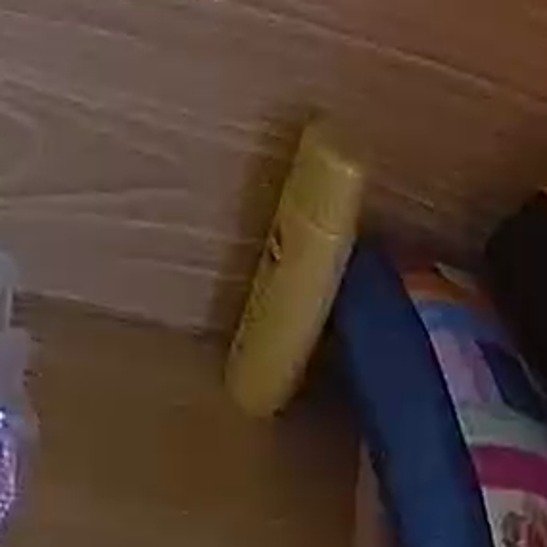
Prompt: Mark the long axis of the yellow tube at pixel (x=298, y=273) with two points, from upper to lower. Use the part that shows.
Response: (x=338, y=126) and (x=250, y=417)

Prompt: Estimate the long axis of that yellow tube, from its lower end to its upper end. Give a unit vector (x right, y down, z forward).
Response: x=0.29, y=-0.87, z=-0.41

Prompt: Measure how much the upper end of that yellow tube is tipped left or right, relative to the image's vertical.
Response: Right by 17°

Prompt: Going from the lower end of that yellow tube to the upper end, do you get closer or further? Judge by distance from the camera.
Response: Closer

